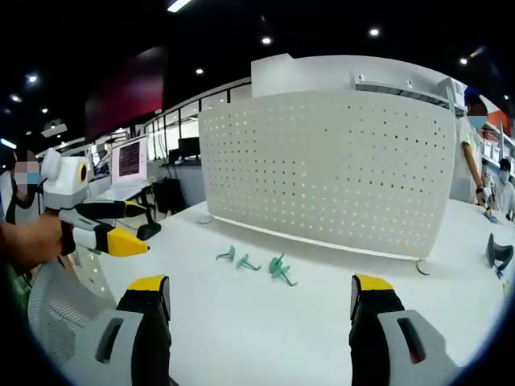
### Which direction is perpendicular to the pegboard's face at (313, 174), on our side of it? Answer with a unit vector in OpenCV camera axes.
(-0.52, 0.29, -0.80)

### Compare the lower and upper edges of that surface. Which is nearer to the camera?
upper

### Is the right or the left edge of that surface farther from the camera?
left

